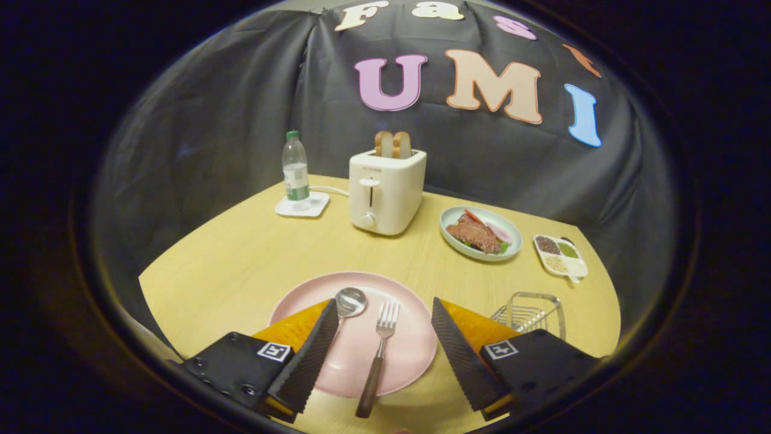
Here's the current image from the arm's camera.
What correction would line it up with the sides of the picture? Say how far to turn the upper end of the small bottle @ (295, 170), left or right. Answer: Turn it 6° right.
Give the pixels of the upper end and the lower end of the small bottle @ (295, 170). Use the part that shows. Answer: (293, 130) and (300, 210)
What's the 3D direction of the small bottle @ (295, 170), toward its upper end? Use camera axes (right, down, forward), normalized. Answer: [0.01, -0.91, -0.41]
